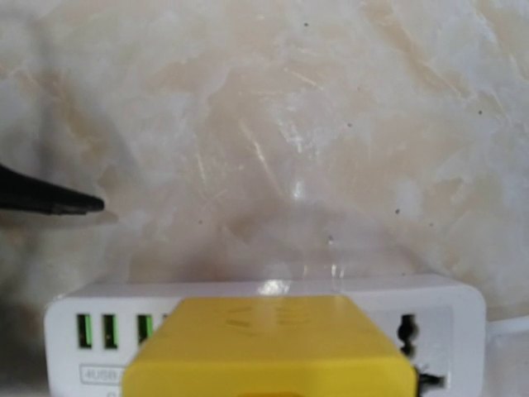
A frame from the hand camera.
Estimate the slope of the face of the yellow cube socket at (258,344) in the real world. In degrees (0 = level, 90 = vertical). 87°
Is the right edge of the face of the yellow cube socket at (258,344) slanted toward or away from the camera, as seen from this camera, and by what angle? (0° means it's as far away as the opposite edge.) 1° away from the camera
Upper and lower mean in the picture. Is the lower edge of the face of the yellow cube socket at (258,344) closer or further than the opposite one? closer
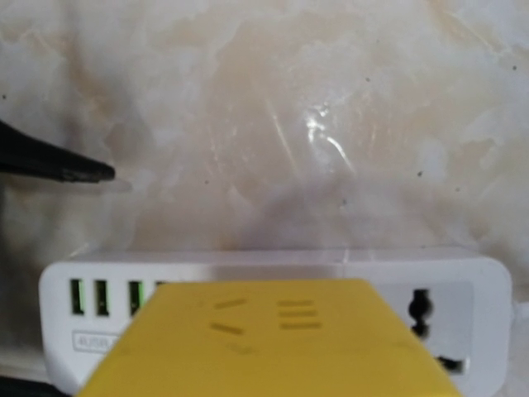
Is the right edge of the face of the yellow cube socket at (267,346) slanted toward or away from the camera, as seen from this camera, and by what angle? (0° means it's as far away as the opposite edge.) 1° away from the camera
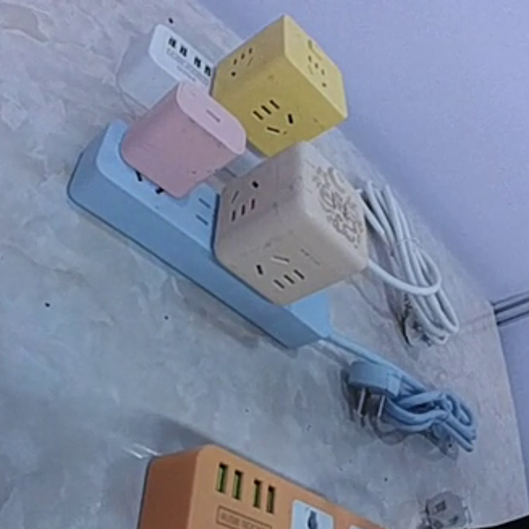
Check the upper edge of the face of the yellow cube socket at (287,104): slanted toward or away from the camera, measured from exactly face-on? toward the camera
